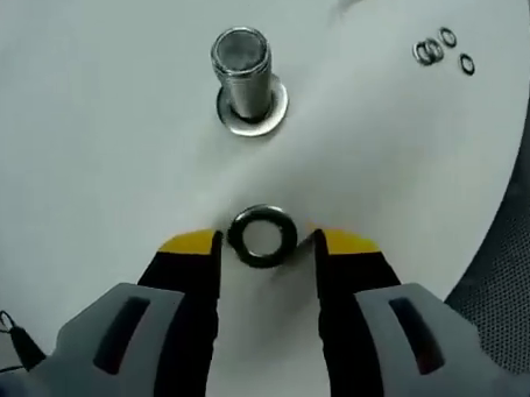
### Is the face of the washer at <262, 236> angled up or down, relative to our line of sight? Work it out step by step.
Normal (right, down, forward): x=-0.01, y=0.09, z=-1.00
Result: down

